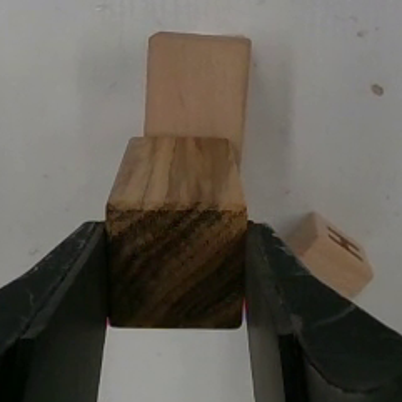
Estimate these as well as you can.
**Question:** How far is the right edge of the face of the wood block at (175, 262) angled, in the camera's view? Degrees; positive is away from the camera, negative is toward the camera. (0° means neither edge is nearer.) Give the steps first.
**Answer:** Normal (right, down, forward): (0.04, 0.27, -0.96)
Result: 0

